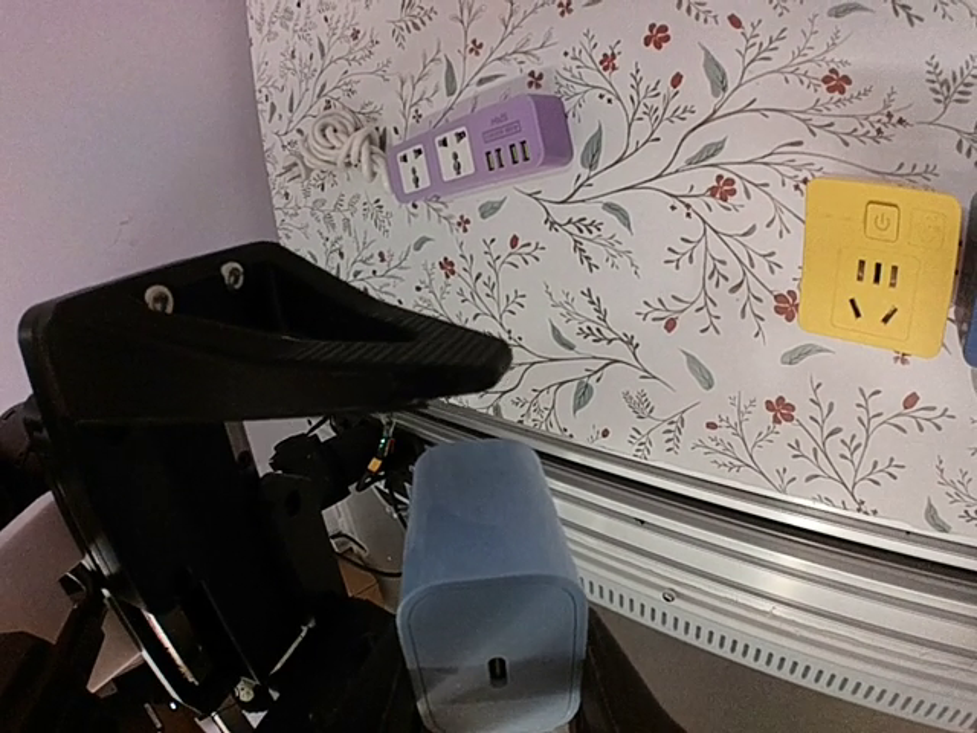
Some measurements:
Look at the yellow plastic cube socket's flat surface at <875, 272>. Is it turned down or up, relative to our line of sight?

Down.

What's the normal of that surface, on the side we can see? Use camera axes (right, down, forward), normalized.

[-0.69, 0.34, -0.64]

